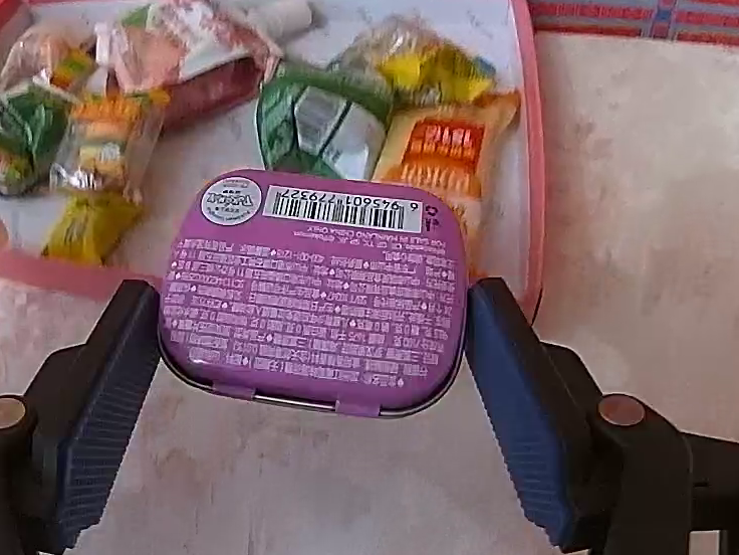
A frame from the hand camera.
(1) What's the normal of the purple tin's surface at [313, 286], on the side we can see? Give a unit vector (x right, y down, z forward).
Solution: (0.03, -0.42, -0.91)
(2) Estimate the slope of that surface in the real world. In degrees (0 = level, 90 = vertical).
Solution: 8°
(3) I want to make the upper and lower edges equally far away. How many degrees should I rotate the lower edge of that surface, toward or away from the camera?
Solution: Turn it away from the camera by 24°
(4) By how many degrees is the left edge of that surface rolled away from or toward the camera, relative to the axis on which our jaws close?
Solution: Away by 3°
